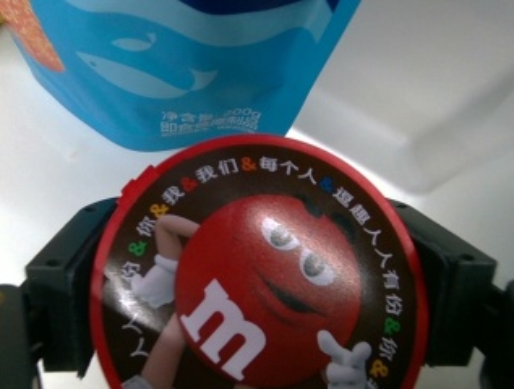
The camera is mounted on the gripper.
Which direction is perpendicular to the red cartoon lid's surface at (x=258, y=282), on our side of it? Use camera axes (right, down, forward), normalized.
x=0.13, y=-0.21, z=-0.97
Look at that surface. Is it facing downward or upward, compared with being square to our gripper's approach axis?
up
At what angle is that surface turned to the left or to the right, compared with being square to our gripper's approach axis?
0°
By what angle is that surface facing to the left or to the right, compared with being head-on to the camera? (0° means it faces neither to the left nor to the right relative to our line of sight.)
8° right
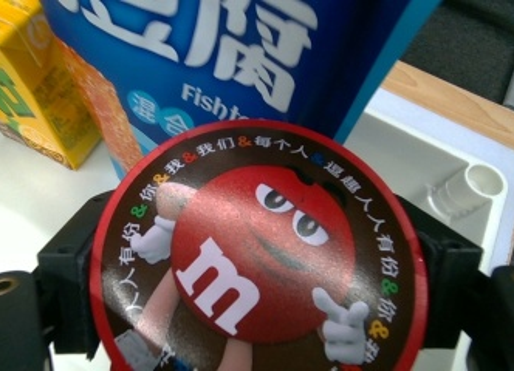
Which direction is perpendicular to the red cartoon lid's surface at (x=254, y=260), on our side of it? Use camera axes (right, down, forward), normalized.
x=0.09, y=-0.38, z=-0.92
